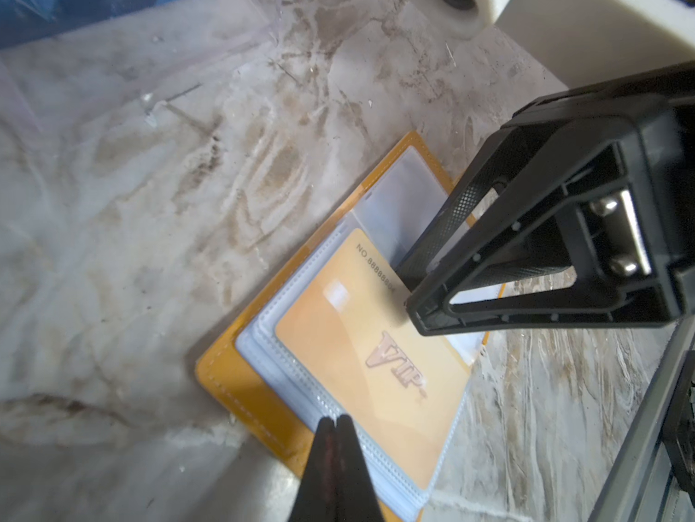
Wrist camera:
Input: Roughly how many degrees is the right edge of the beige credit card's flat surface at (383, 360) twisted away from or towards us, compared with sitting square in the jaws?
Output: away from us by 29°
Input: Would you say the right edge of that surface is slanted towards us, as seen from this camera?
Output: nope
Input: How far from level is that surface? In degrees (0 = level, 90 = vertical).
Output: 2°
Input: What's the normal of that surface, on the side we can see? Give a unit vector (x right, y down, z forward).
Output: x=0.53, y=-0.24, z=-0.81
